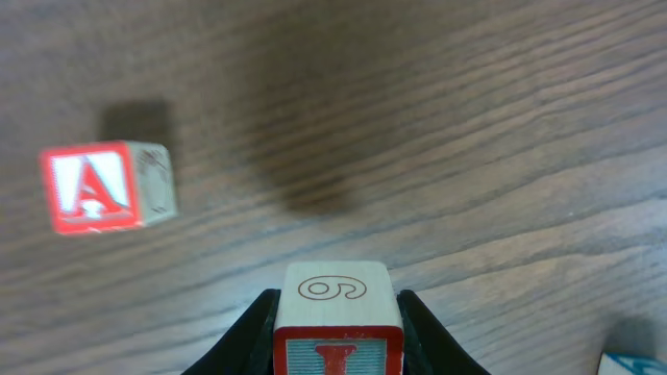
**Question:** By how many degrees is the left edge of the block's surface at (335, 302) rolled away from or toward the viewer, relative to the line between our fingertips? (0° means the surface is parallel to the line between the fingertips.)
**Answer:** 2° away

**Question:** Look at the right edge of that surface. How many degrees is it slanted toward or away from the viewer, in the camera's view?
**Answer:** 2° toward

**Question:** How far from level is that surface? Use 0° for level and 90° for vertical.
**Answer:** 78°

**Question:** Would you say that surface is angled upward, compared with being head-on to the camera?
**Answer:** yes

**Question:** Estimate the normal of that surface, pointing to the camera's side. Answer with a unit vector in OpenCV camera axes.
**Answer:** x=-0.02, y=-0.96, z=-0.29

